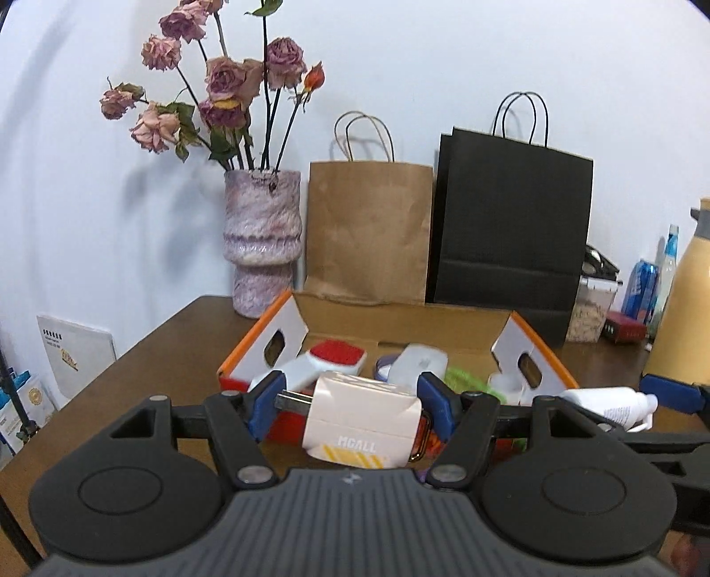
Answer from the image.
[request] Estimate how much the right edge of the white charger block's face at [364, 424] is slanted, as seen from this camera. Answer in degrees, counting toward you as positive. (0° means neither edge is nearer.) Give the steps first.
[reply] Normal (right, down, forward): [-0.09, -0.30, -0.95]
Result: 4
